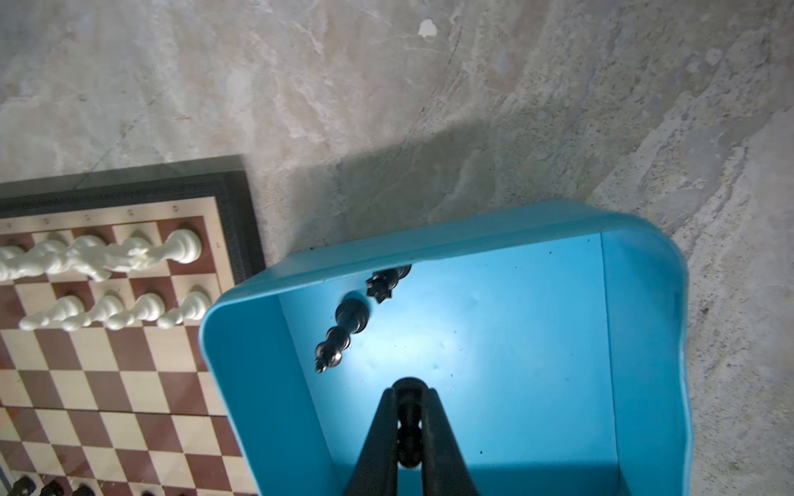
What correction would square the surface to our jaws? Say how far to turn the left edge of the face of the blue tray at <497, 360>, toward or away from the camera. turn it toward the camera by 9 degrees
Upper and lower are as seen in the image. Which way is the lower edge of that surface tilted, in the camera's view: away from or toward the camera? away
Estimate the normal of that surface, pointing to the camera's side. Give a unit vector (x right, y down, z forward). x=-0.18, y=0.25, z=-0.95
